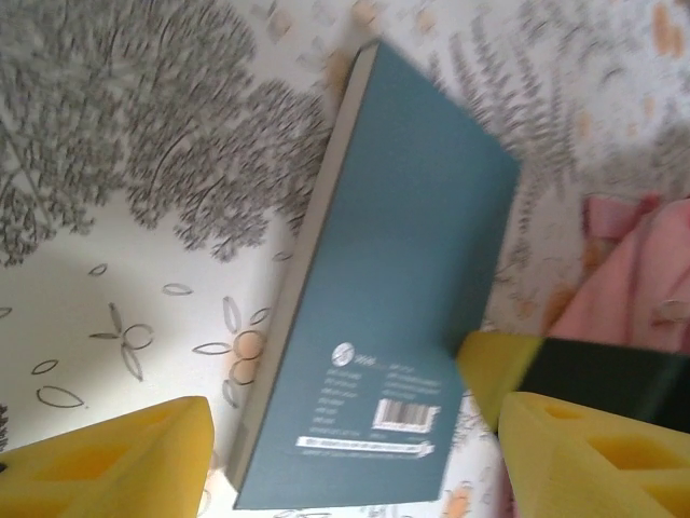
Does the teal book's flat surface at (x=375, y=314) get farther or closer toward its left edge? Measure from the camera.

Closer.

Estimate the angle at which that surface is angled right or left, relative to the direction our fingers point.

Right by 39 degrees.

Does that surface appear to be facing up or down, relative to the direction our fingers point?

Up.

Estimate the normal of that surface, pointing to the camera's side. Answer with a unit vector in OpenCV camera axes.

[0.59, 0.05, -0.81]

